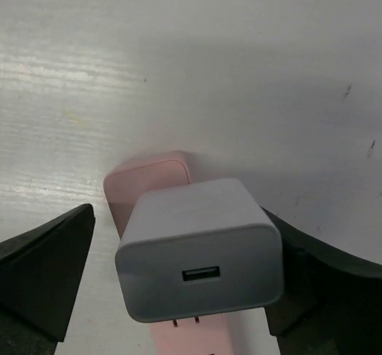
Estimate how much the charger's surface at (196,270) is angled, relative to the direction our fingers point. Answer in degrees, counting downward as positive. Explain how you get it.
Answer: Normal (right, down, forward): [0.04, 0.21, -0.98]
Fingers: [-0.02, -0.77, 0.64]
Result: -38
